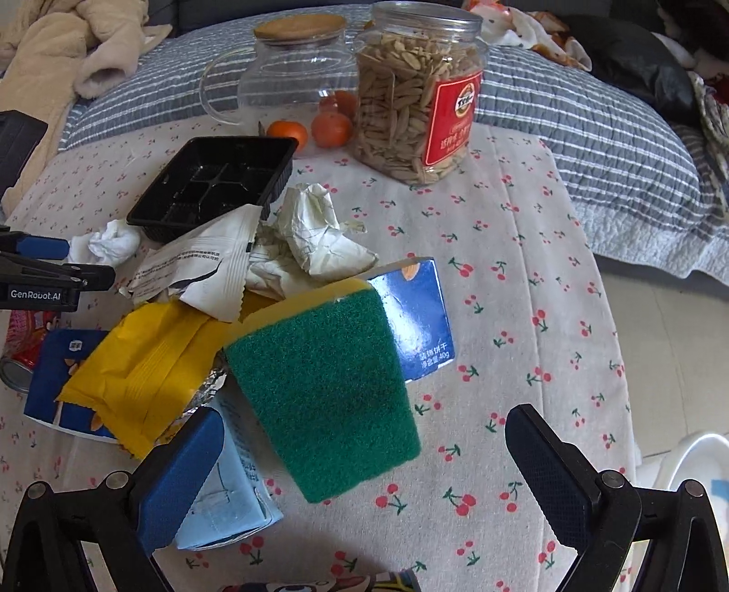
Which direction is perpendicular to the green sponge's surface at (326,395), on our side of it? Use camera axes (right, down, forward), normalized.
x=0.30, y=0.20, z=-0.93
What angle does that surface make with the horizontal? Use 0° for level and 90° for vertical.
47 degrees
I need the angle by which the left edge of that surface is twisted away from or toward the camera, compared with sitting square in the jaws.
toward by 18 degrees
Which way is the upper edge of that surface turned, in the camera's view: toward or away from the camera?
toward
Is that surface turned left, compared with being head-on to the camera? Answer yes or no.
no
